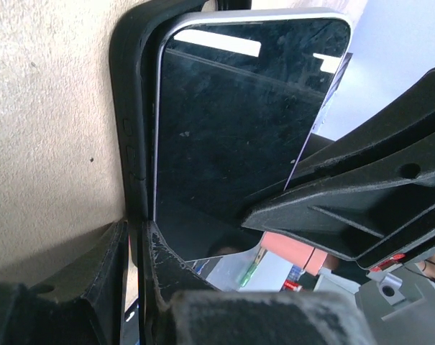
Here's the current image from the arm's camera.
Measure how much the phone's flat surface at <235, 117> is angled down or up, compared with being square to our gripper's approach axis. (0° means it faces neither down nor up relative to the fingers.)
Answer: up by 5 deg
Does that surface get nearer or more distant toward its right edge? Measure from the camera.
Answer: more distant
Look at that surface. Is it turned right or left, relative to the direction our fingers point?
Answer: right
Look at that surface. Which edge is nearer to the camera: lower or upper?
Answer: upper
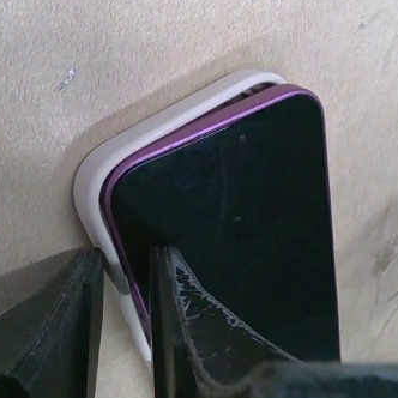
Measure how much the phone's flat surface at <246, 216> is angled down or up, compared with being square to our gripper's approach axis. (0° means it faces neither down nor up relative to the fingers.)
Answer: up by 25 deg
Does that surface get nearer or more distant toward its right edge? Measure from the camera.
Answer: more distant
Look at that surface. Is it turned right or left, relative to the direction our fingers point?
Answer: right
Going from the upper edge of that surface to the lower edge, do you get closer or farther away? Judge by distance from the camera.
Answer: farther away
